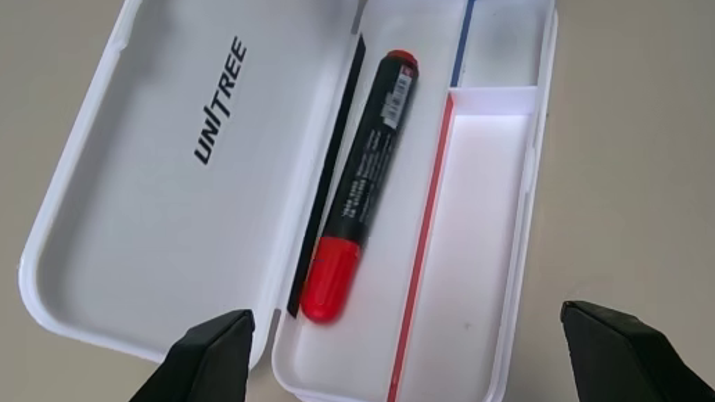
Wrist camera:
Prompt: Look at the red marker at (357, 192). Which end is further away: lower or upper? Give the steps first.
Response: Ends: lower (314, 321); upper (405, 51)
Axis, upper to lower (right, down, forward): [-0.30, 0.89, -0.35]
Result: The upper end

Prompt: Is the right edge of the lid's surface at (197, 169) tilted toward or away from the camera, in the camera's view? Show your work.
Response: Normal (right, down, forward): [0.81, -0.09, -0.59]
Result: Away from the camera

